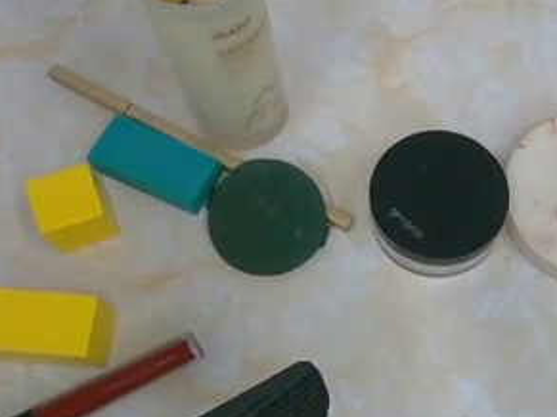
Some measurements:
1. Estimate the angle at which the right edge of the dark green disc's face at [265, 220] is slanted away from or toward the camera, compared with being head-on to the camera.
12 degrees toward the camera
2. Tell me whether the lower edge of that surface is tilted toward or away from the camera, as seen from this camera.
toward the camera
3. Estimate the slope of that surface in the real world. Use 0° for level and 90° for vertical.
12 degrees
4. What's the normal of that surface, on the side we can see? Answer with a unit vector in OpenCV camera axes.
[-0.20, -0.18, -0.96]
